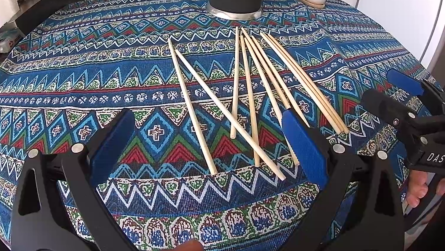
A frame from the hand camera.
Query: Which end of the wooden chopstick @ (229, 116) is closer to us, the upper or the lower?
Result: The lower end
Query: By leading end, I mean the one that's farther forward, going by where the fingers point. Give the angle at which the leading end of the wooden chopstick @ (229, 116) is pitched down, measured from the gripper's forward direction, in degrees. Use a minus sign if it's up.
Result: -19
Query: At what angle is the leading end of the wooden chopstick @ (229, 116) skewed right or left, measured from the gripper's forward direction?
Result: 31 degrees left
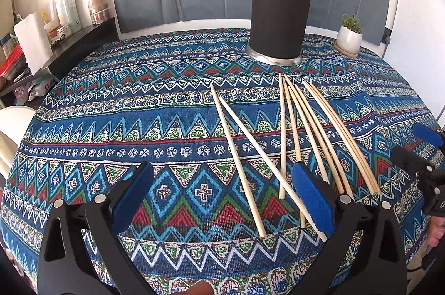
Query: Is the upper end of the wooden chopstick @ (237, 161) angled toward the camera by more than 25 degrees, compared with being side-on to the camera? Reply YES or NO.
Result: NO
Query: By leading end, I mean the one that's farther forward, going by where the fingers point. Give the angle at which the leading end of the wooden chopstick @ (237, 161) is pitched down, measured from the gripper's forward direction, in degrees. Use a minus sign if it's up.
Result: -28
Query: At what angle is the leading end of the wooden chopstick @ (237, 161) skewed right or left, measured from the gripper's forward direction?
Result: 15 degrees left
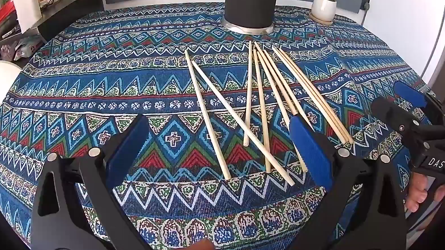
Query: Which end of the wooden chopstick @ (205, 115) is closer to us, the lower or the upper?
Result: The lower end
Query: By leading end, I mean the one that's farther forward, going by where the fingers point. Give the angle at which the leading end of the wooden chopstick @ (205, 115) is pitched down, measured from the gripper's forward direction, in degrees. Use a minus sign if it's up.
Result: -21
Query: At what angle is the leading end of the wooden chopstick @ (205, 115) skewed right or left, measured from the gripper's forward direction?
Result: 18 degrees left
